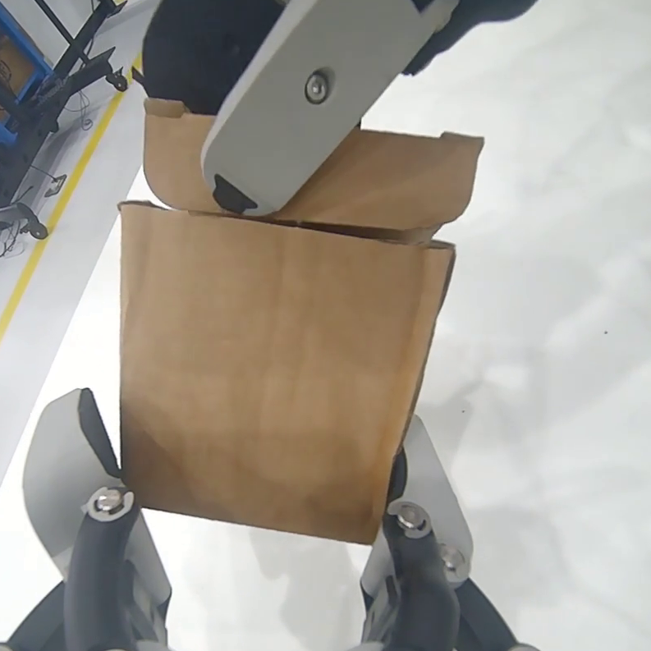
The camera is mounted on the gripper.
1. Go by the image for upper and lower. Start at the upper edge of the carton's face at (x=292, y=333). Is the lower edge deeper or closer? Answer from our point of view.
deeper
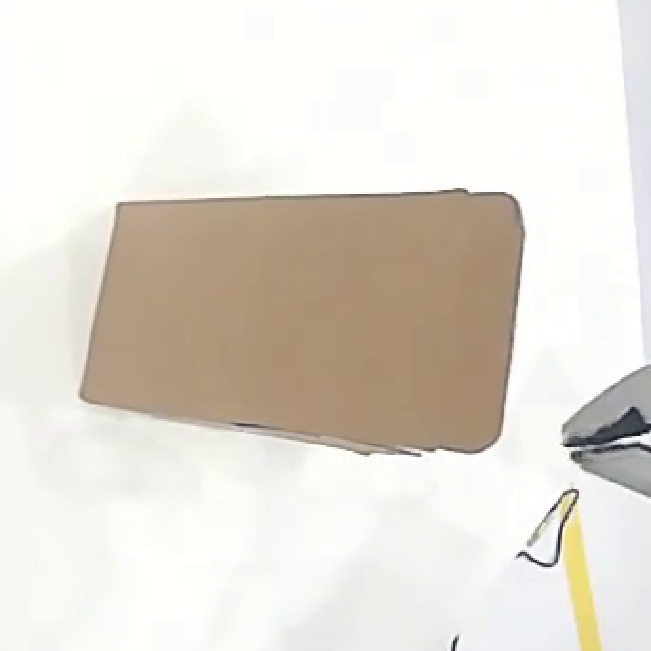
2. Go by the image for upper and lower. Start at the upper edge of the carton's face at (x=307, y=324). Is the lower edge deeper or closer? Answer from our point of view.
closer
